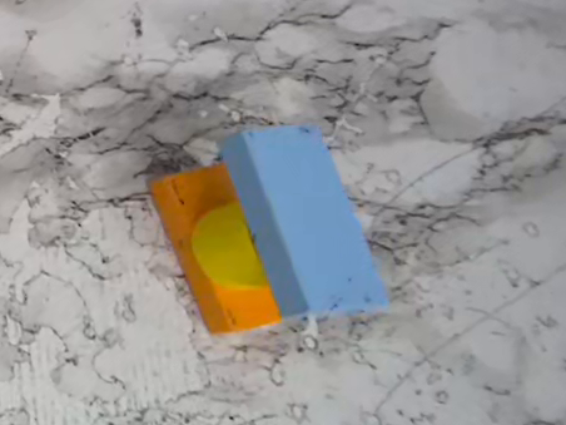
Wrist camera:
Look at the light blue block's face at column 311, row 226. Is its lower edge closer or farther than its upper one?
closer
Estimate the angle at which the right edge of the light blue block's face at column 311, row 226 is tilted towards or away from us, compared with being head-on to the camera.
away by 38°
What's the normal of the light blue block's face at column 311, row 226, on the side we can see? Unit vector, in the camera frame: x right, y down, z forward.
(0.59, -0.26, -0.77)
